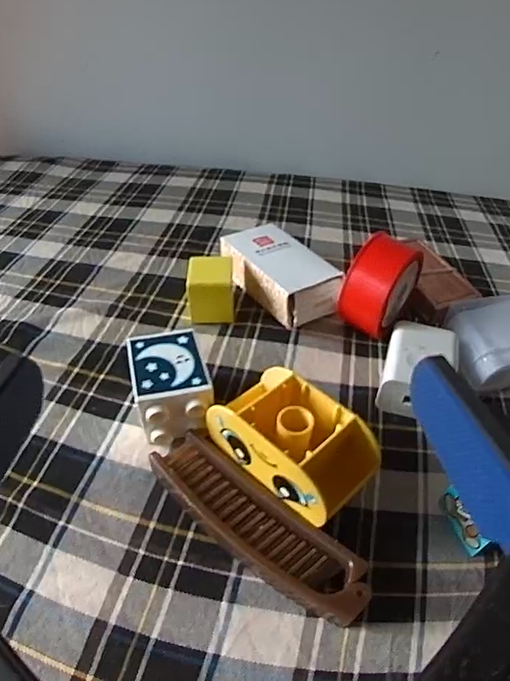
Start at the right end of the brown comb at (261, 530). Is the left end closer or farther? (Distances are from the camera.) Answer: Farther.
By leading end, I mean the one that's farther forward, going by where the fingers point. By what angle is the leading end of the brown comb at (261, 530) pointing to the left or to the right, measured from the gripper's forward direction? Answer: 44° left.
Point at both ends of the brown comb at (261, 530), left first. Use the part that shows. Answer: (165, 441) and (364, 609)
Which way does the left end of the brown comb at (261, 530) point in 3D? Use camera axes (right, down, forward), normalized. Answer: (-0.72, -0.52, 0.46)
